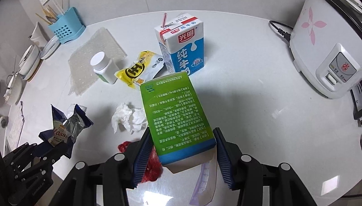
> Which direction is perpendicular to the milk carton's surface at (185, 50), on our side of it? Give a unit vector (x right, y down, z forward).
[0.54, 0.73, -0.42]
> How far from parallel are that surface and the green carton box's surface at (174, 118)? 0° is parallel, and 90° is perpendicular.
85°
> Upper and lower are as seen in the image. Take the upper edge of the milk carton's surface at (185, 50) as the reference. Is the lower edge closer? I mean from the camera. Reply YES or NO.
NO
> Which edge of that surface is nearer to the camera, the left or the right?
left
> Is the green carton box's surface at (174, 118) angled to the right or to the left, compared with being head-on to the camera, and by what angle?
4° left
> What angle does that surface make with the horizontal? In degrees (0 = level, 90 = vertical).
6°
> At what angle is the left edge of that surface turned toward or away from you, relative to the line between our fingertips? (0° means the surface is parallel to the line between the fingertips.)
0°
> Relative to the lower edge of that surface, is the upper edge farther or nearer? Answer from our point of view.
farther
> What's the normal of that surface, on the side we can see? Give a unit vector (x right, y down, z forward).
[-0.02, -0.40, -0.92]
